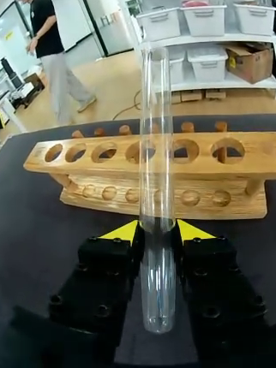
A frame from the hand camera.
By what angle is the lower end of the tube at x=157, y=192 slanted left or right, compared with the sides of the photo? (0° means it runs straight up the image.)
1° right.
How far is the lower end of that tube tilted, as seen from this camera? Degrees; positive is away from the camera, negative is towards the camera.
-3
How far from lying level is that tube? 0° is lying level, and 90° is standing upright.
24°.
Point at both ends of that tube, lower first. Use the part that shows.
x=160, y=333 and x=157, y=48
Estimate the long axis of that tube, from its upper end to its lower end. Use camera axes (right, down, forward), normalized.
[-0.01, 1.00, -0.07]
